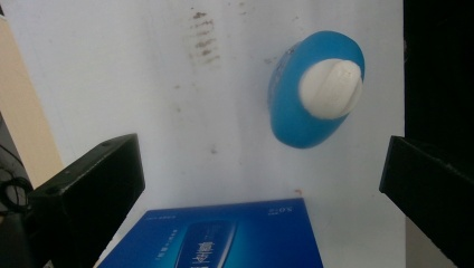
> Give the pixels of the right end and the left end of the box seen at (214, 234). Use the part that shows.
(316, 228) and (103, 241)
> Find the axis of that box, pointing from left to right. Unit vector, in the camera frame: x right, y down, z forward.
(0.98, -0.12, -0.14)
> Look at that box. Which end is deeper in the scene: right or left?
The left end
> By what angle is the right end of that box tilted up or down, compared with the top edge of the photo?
Up by 4 degrees
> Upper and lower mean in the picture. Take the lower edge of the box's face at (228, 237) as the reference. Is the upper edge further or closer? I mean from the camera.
Further
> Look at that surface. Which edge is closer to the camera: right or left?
The right edge
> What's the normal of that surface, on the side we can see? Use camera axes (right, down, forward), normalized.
(-0.15, -0.96, -0.24)
